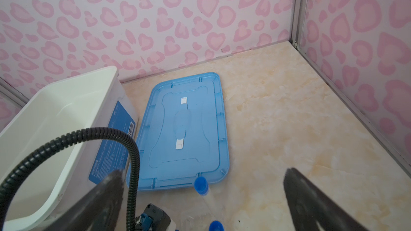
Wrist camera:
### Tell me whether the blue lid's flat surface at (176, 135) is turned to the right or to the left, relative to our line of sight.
to the left

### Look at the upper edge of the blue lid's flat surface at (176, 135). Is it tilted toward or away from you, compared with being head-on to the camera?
away from me

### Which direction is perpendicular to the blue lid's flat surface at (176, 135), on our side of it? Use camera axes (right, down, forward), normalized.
[-0.23, -0.59, -0.77]

